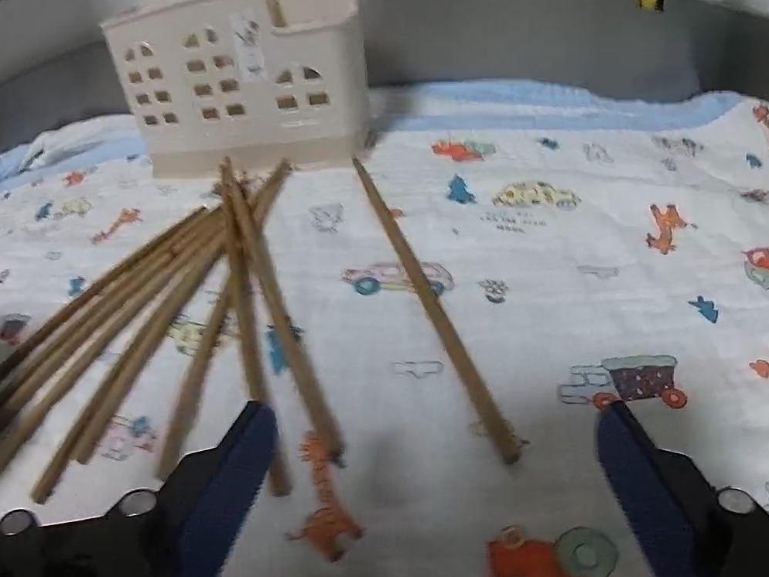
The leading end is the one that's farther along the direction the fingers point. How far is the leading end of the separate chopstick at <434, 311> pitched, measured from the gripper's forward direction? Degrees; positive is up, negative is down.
29

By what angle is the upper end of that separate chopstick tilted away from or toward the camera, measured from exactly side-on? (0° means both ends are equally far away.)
away by 45 degrees

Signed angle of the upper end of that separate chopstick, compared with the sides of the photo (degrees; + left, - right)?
28

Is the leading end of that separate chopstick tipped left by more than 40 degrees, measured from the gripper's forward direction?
no

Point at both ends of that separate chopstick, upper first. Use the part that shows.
<355, 159> and <515, 461>

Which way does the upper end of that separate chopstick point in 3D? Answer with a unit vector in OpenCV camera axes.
x=-0.29, y=-0.66, z=0.69

